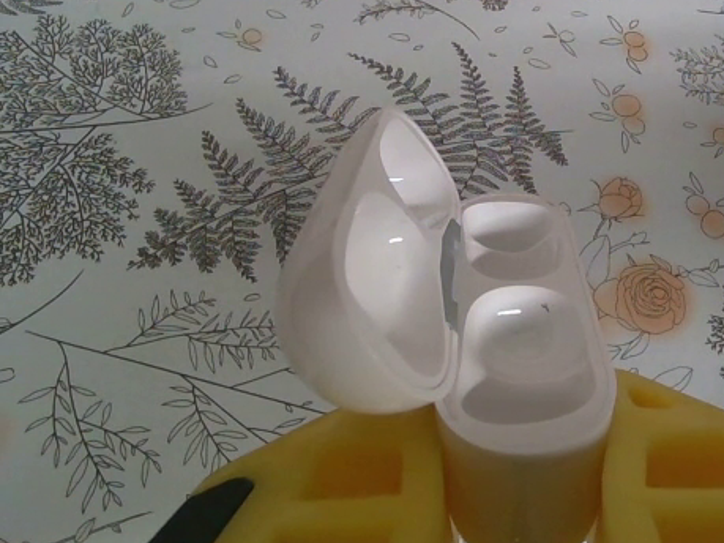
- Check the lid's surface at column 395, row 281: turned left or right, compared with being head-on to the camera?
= Right.
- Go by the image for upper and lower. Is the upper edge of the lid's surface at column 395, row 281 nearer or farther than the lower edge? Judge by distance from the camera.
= Farther.
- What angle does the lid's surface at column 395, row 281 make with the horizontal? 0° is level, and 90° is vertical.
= 58 deg.
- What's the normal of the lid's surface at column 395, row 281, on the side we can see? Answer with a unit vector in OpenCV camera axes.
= x=0.76, y=-0.46, z=-0.46
